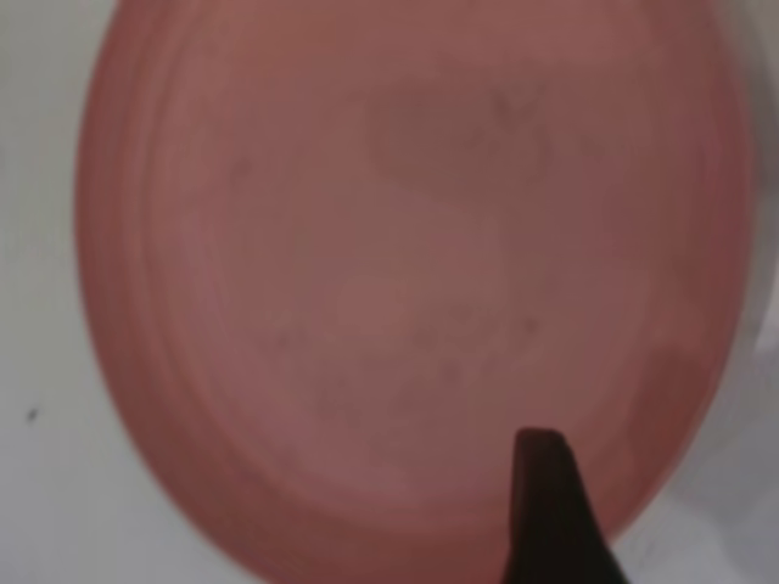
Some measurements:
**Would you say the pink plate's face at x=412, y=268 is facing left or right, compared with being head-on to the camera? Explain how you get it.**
Normal (right, down, forward): [-0.52, 0.07, -0.85]
Result: left

